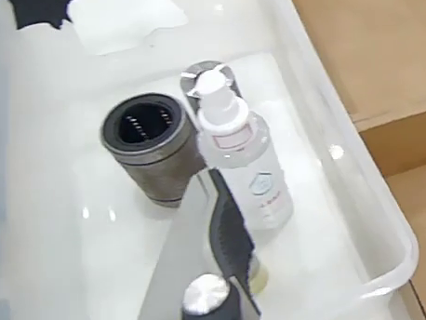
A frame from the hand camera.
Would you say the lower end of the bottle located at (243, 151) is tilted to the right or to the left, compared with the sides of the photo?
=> To the right.
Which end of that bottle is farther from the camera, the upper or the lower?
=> The lower end.
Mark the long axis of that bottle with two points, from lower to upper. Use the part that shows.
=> (281, 227) and (203, 71)
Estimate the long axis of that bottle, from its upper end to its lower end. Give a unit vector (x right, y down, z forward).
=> [0.33, 0.63, 0.70]
